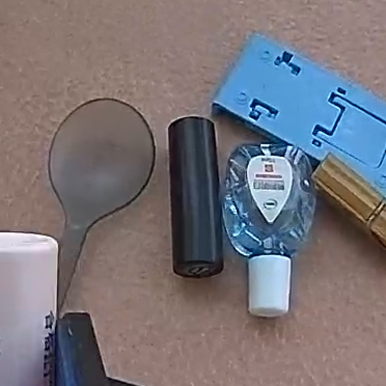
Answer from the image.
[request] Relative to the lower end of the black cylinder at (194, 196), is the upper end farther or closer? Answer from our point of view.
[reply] Farther.
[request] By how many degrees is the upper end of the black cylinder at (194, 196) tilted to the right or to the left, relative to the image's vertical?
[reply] Left by 5 deg.
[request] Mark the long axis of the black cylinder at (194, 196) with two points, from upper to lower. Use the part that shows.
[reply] (187, 115) and (200, 278)
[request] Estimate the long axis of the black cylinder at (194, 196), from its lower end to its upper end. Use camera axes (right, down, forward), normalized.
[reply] x=-0.08, y=-0.92, z=0.39
